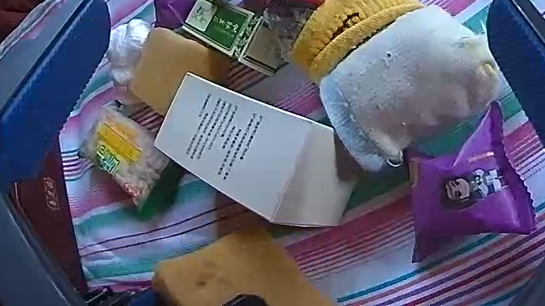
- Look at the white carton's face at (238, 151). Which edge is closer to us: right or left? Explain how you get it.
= Normal (right, down, forward): (-0.64, -0.19, -0.75)
Result: The right edge.
